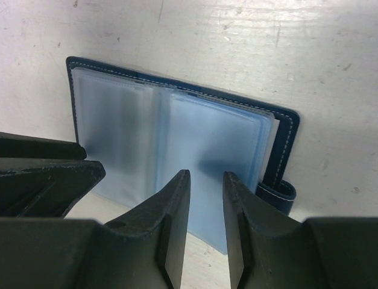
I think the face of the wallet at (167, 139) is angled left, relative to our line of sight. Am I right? yes
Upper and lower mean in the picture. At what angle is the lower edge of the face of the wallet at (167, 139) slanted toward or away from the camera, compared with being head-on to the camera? 24° away
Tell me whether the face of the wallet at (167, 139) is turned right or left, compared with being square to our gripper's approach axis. left
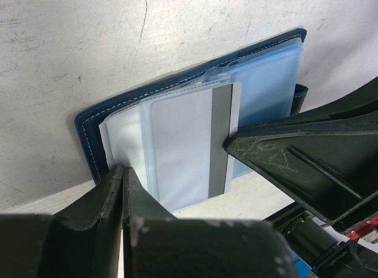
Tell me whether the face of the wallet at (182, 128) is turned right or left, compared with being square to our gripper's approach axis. right
